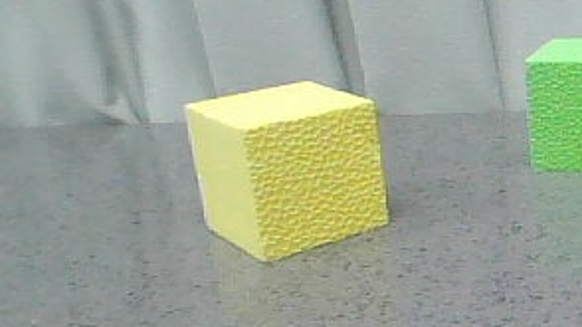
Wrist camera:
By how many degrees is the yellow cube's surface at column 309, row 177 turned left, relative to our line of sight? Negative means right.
-26

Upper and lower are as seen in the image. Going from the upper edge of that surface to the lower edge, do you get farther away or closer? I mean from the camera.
Farther away

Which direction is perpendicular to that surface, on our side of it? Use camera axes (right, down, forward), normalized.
[0.42, 0.20, -0.89]

